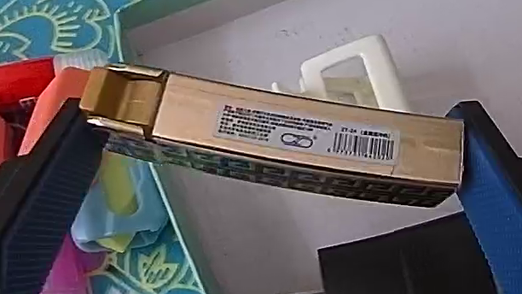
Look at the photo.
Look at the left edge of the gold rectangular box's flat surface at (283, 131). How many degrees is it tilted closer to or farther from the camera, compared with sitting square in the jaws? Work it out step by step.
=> Normal (right, down, forward): [0.00, -0.30, -0.96]
Line between the fingertips: [1.00, 0.00, 0.00]
Result: 0°
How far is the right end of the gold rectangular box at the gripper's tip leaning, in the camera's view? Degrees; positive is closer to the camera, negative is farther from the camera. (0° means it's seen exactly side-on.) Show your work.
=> Ends: right (462, 169); left (82, 92)
Axis, left to right (right, down, forward): [0.98, 0.21, -0.06]
Result: 3
